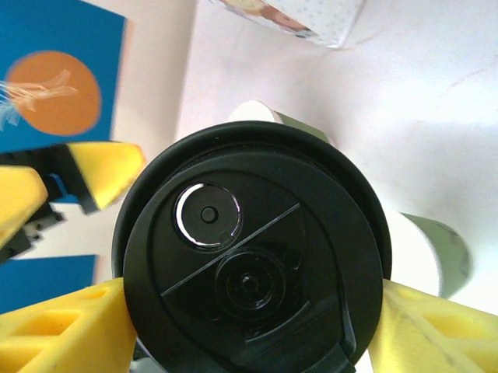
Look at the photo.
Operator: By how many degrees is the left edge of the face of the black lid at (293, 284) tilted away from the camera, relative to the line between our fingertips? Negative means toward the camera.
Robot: 5
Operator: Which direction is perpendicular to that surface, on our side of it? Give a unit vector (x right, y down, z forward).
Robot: [-0.09, 0.01, -1.00]
